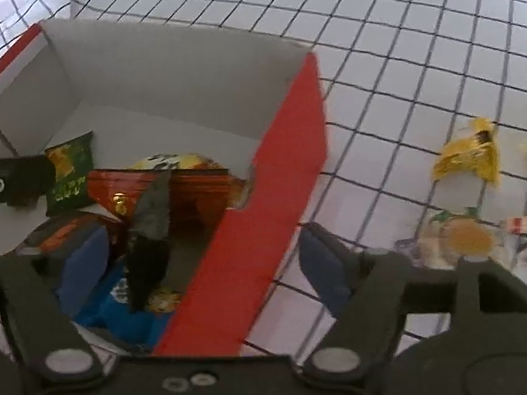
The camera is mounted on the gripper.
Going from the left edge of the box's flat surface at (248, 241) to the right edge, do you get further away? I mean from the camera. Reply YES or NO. YES
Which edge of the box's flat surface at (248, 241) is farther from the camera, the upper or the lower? The lower edge
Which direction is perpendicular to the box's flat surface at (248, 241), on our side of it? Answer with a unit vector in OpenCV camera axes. x=0.90, y=0.24, z=-0.36
